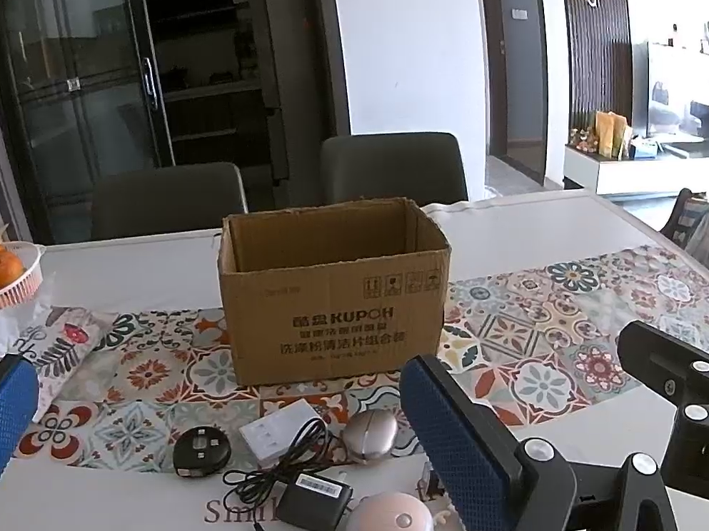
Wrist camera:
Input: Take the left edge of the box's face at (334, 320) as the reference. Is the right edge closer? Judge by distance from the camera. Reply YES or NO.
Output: NO
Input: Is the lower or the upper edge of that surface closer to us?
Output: the upper edge
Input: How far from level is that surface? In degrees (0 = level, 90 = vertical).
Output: 89°
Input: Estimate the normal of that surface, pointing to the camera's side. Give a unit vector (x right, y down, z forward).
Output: [0.17, 0.49, -0.85]
